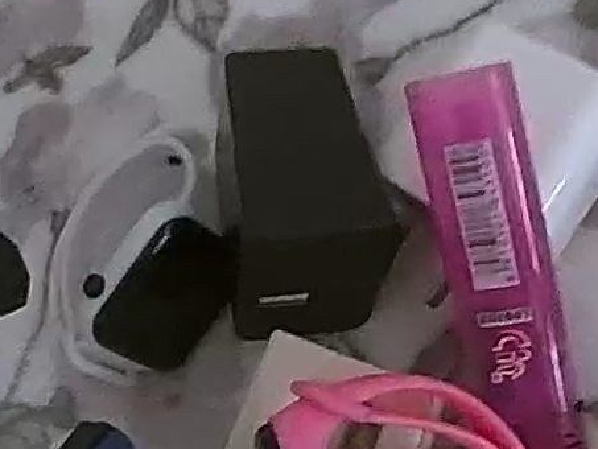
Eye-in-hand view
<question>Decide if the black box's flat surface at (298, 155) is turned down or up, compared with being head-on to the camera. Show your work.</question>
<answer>Normal (right, down, forward): [0.03, -0.58, -0.82]
Result: up</answer>
